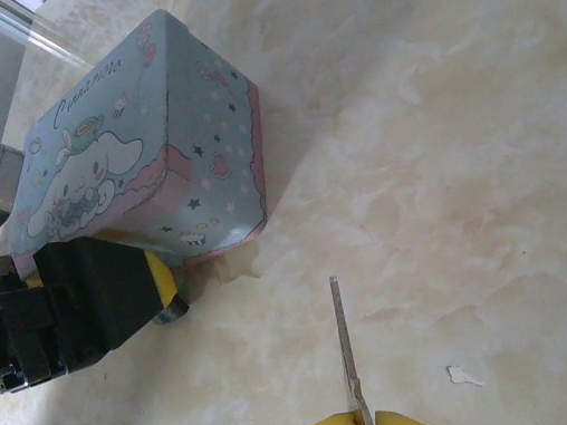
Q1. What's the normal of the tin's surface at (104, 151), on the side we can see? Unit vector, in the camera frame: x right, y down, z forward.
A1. (-0.64, -0.32, -0.70)

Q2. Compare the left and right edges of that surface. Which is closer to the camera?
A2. Right.

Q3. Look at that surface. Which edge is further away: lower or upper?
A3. Upper.

